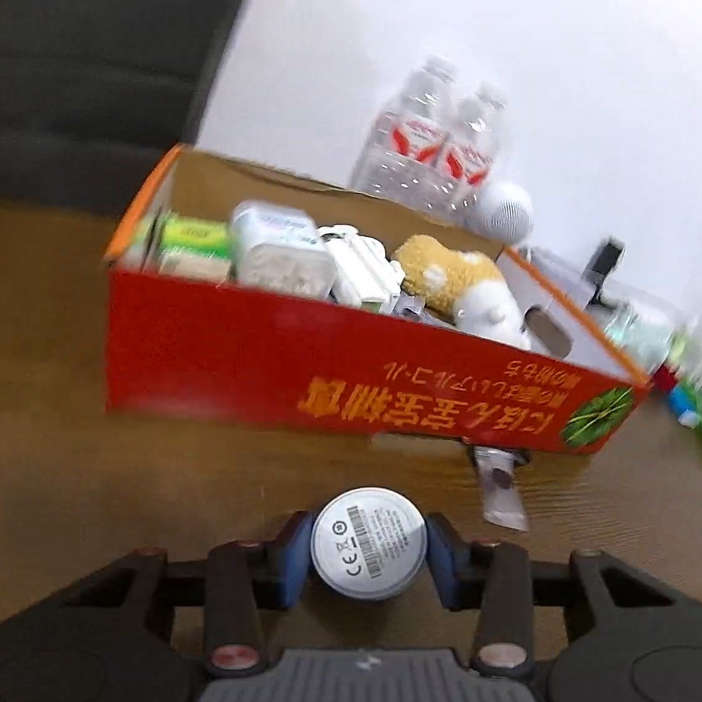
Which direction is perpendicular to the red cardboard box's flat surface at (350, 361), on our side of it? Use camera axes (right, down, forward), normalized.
x=0.21, y=0.63, z=-0.75
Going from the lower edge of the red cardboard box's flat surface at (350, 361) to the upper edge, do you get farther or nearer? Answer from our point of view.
Nearer
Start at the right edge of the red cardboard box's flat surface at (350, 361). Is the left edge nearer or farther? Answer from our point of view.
Nearer
